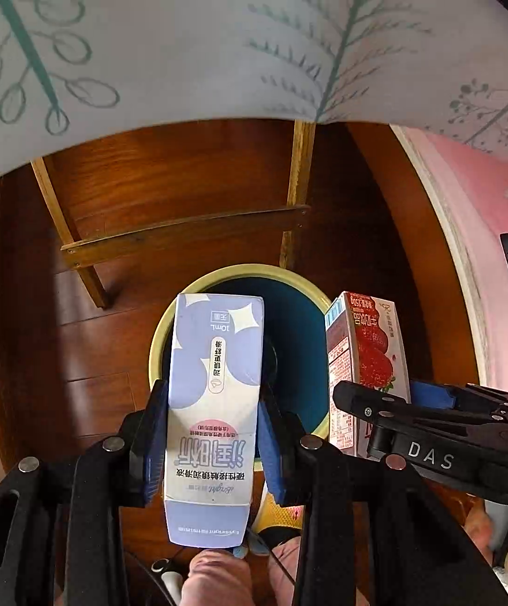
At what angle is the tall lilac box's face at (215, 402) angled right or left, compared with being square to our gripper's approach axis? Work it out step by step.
Normal (right, down, forward): x=0.16, y=-0.32, z=-0.93
Fingers: x=-0.16, y=-0.21, z=0.96
Result: 0°
